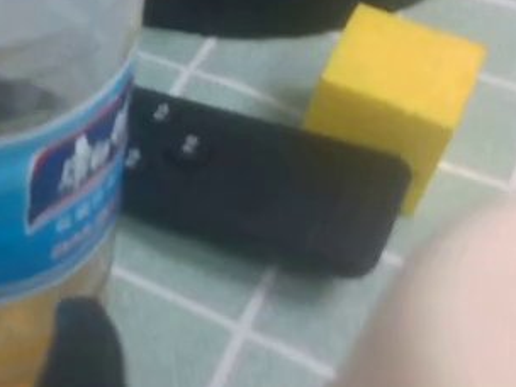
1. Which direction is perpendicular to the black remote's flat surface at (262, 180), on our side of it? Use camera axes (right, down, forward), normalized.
(0.05, -0.64, -0.76)
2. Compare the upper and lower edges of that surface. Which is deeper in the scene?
upper
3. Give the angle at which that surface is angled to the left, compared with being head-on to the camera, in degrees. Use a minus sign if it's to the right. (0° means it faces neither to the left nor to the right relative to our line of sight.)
-4
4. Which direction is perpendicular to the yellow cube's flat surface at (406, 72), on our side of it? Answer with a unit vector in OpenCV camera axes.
(0.18, -0.64, -0.75)
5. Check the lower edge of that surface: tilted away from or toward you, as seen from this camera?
toward
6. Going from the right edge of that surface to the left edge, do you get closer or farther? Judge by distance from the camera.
closer
